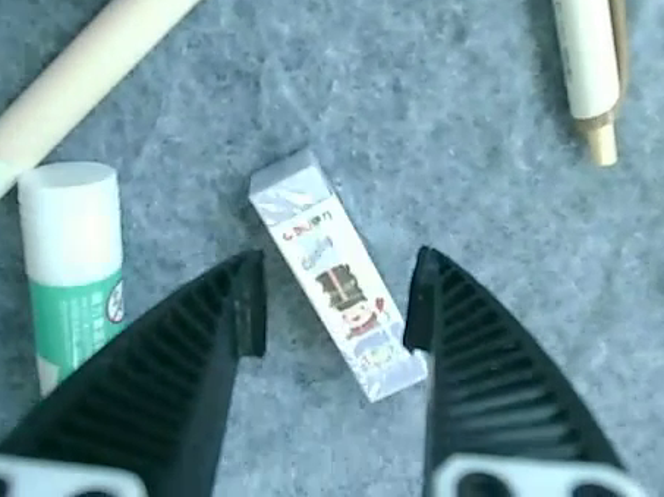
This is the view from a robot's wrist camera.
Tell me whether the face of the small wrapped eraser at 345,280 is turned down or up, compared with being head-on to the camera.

Down.

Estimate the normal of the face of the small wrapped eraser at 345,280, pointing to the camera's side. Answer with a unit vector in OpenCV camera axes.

(0.11, 0.42, -0.90)

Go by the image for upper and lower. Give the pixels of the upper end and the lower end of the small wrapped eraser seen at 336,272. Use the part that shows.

278,160 and 399,393

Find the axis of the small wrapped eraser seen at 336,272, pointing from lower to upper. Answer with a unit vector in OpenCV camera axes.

(-0.42, -0.80, -0.43)

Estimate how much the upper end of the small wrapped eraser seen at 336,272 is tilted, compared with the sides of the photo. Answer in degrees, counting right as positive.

-28

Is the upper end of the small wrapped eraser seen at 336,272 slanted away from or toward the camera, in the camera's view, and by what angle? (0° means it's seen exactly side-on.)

28 deg toward the camera.

